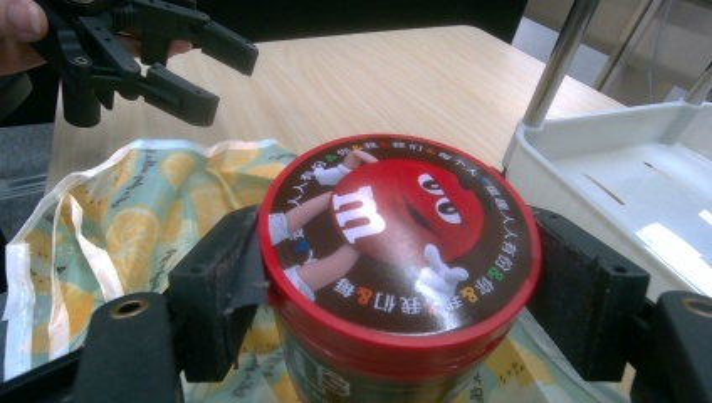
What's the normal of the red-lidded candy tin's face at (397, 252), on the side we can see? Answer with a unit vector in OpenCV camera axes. [0.05, -0.67, -0.74]
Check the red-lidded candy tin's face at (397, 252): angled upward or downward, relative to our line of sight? Upward
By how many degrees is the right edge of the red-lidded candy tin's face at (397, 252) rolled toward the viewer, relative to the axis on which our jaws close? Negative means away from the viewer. -2
